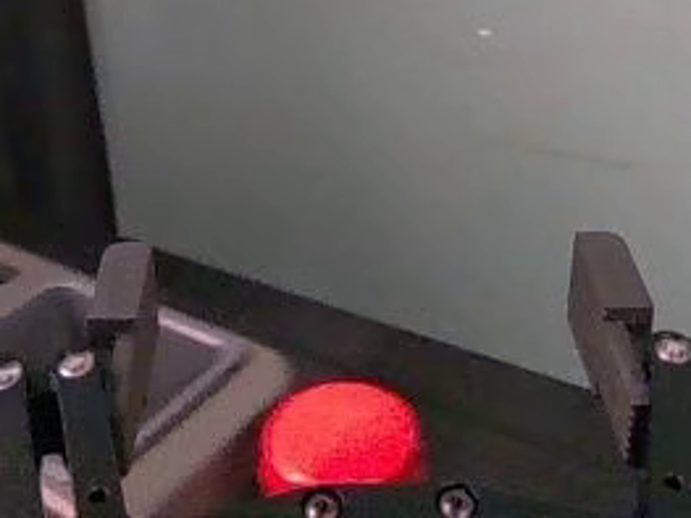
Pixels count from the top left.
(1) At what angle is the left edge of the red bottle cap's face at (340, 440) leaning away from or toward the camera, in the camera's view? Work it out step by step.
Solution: Normal (right, down, forward): x=-0.06, y=-0.75, z=-0.66
Result: away from the camera by 5°
